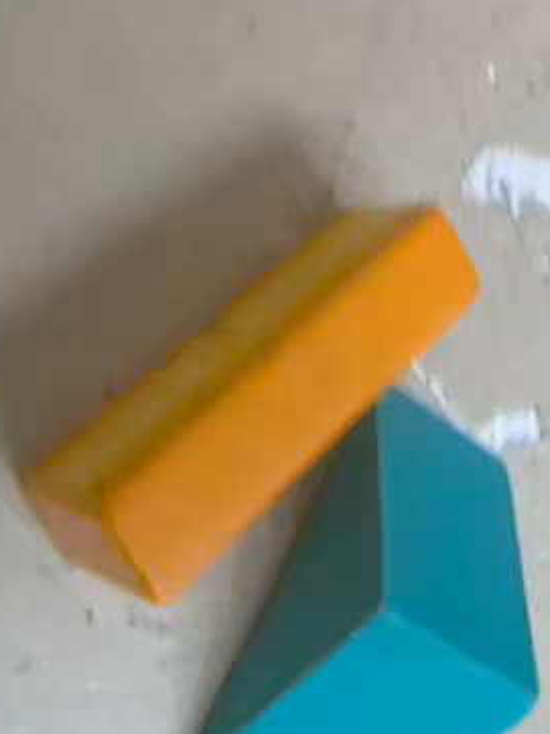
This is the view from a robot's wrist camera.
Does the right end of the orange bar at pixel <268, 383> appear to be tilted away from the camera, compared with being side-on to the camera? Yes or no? yes
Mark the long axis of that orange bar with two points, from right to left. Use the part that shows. <450, 219> and <65, 566>
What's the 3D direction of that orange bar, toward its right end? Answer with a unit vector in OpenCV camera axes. (0.73, -0.60, 0.33)
